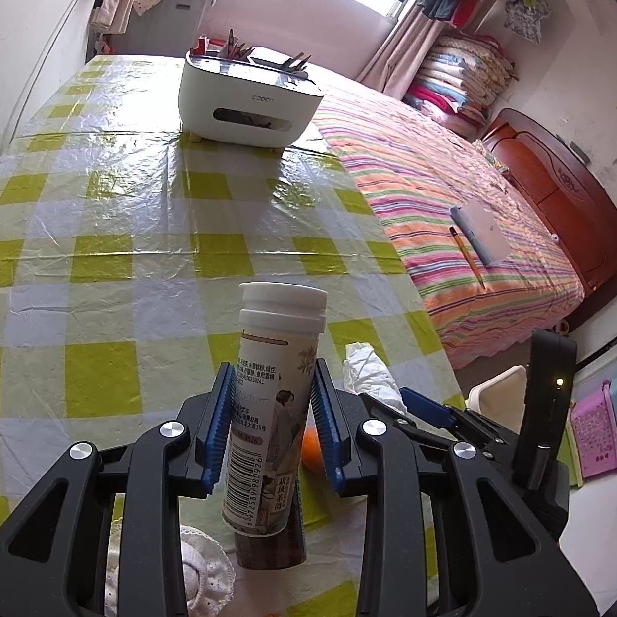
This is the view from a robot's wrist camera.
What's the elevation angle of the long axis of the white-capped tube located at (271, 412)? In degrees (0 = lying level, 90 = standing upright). 35 degrees
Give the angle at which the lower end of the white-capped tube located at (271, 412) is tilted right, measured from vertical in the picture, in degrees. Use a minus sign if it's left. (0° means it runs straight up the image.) -7
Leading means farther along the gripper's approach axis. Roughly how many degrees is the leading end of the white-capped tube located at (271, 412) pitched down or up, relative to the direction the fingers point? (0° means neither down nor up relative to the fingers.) 75 degrees up
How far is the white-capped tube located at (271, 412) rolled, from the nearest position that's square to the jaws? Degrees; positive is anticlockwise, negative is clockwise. -7
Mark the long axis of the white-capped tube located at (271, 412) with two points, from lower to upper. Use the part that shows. (253, 538) and (286, 283)
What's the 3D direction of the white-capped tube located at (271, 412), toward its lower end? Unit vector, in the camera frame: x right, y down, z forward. [-0.12, 0.99, 0.02]
